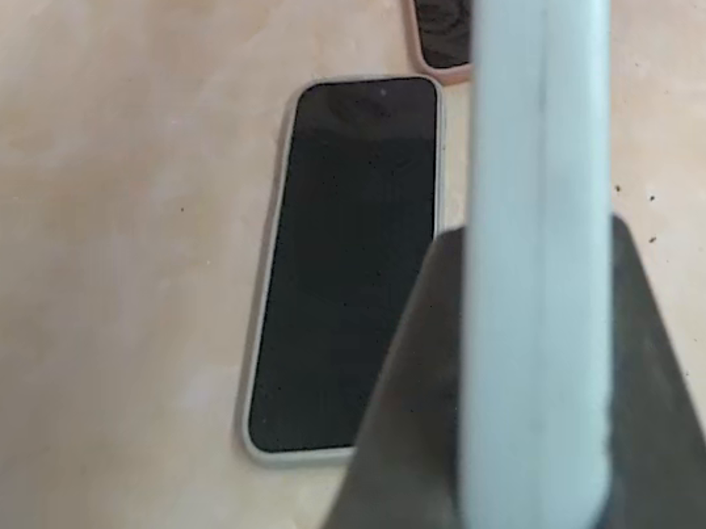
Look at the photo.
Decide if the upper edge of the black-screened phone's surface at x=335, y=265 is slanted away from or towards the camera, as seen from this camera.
away

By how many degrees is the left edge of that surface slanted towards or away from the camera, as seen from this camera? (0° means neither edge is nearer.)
away by 13°

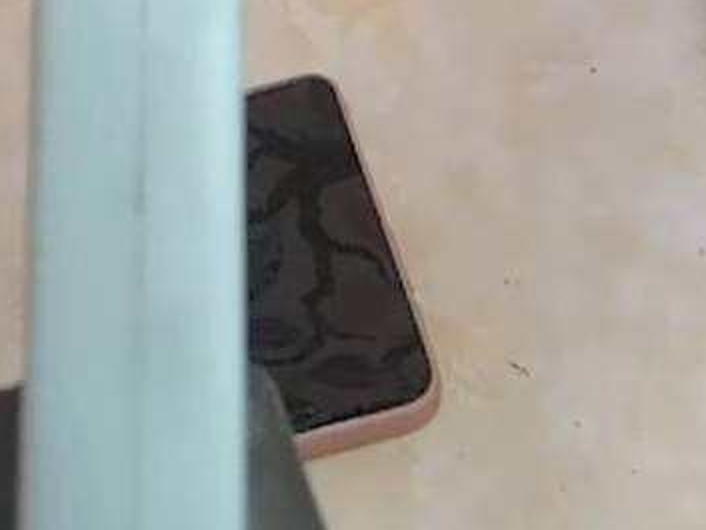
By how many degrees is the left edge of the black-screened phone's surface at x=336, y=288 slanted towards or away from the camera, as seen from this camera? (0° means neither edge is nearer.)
away by 11°

